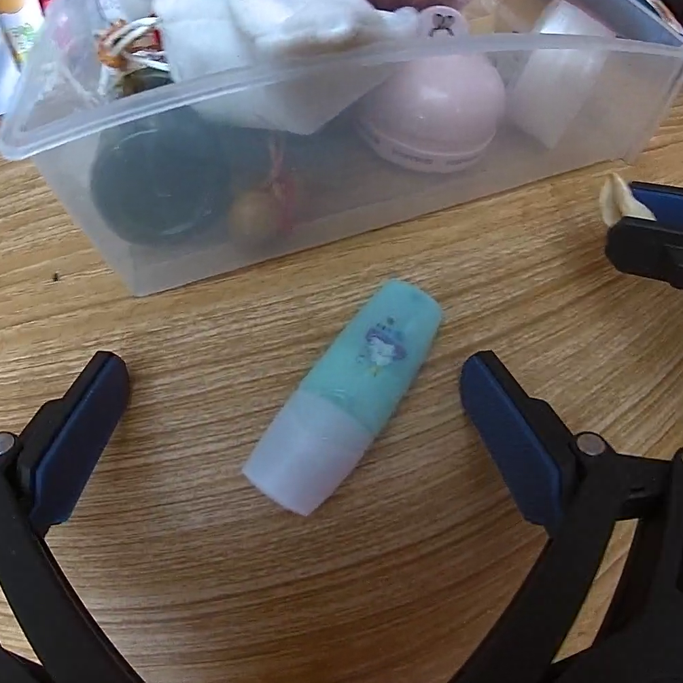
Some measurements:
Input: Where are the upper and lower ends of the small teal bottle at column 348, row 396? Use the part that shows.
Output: column 419, row 288 and column 271, row 499
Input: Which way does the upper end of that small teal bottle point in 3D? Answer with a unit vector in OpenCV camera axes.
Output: [0.54, -0.77, 0.34]
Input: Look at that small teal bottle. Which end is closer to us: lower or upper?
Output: the lower end
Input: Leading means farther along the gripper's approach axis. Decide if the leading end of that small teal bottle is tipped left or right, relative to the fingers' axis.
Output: right
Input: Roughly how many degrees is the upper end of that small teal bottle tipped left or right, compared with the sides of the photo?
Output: right by 35 deg
